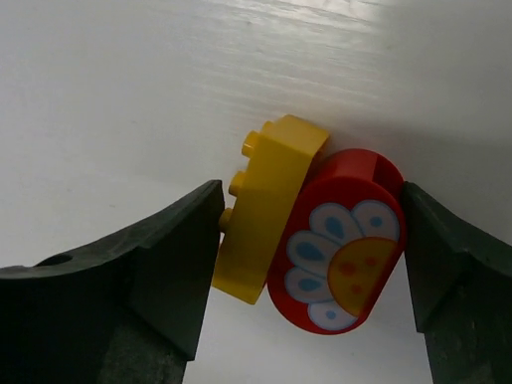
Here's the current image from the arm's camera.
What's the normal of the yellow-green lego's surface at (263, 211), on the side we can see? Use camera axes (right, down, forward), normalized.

[-0.32, 0.29, -0.90]

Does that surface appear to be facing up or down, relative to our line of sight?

Down.

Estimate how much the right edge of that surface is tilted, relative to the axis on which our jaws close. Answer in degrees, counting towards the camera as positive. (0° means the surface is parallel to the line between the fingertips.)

8

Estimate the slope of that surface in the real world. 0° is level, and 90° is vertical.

6 deg.

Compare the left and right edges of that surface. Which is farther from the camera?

Left.

